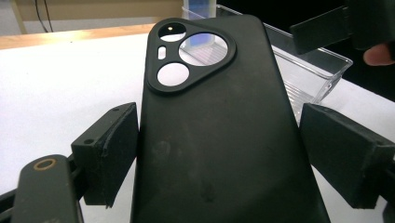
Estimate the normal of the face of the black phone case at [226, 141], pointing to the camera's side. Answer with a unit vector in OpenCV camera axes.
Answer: x=-0.08, y=-0.45, z=-0.89
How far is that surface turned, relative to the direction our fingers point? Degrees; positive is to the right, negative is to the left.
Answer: -6
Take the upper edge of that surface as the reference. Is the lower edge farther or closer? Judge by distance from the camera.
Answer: closer
